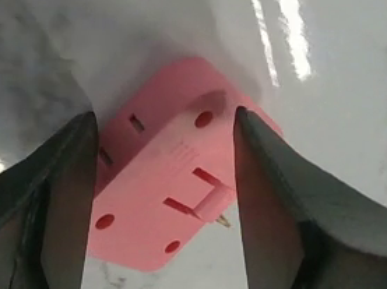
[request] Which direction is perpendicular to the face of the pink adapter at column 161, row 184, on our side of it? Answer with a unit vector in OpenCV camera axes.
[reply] [0.53, 0.62, -0.59]
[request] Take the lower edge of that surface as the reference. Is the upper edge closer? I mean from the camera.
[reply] Yes.
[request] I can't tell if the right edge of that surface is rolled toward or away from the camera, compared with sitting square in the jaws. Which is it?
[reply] Away from the camera.
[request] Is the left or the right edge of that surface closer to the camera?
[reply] The left edge.
